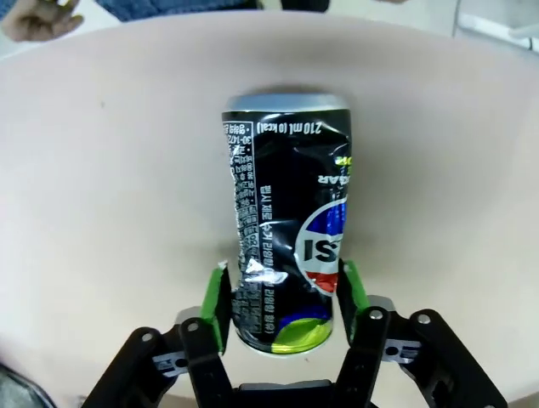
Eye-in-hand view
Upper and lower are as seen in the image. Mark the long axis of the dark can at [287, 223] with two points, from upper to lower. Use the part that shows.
[290, 92] and [282, 353]
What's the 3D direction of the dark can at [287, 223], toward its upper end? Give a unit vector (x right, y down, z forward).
(0.01, -0.95, -0.32)
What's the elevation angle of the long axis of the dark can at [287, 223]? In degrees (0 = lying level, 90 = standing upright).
1 degree
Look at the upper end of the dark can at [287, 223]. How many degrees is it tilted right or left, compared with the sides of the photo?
2 degrees right
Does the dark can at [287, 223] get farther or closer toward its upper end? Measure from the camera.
closer
